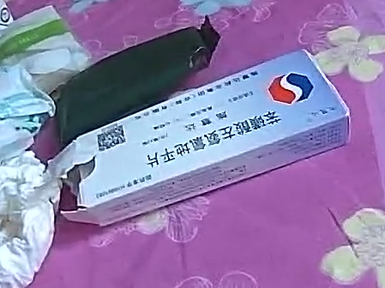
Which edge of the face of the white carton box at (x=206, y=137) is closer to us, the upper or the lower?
lower

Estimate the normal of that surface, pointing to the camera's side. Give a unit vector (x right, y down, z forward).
(-0.24, -0.66, -0.72)

